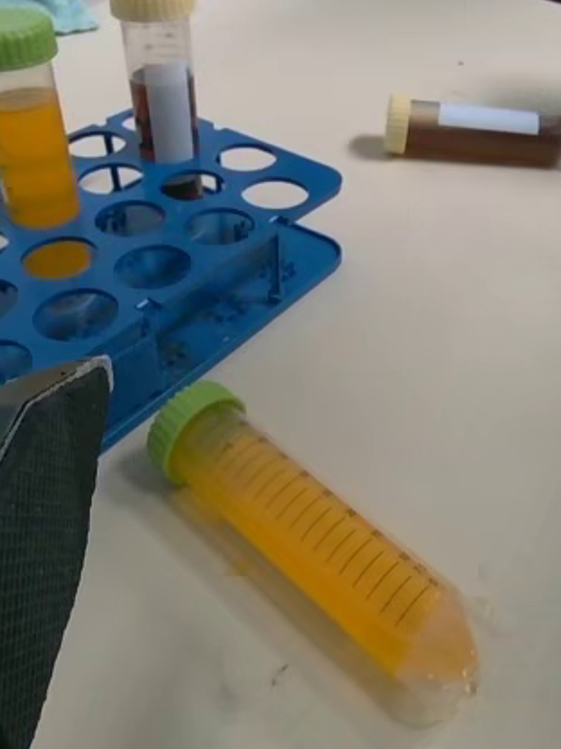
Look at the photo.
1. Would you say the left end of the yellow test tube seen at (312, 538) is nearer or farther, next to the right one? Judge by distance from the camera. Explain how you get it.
Ends: left (167, 404); right (475, 687)
Axis, right to left (right, down, forward): (-0.70, -0.55, 0.46)
Result: farther
